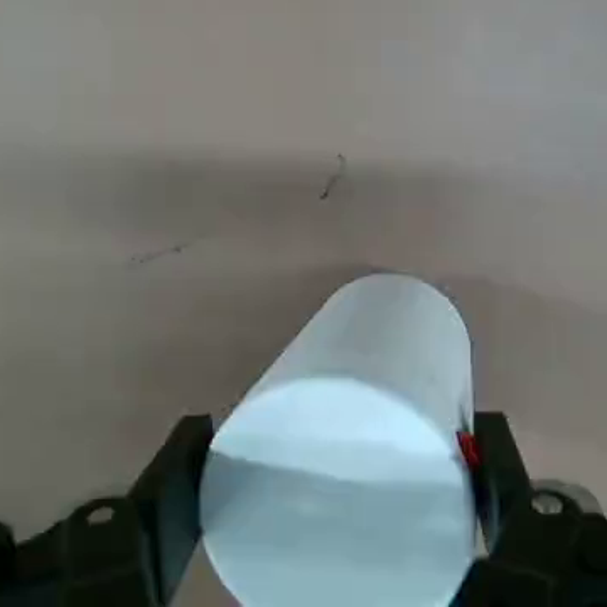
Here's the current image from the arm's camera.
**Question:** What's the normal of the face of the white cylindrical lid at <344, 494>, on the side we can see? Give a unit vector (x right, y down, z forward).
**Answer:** x=-0.23, y=0.26, z=-0.94

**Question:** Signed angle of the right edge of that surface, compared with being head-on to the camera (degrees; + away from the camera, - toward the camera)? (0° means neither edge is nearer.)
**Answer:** -11

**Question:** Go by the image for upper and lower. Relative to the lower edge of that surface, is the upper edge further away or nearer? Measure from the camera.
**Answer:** Nearer.

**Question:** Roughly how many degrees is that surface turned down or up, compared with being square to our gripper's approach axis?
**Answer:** 0°.

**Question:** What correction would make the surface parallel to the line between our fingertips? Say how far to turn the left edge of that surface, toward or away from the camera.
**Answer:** Turn it toward the camera by 6°.

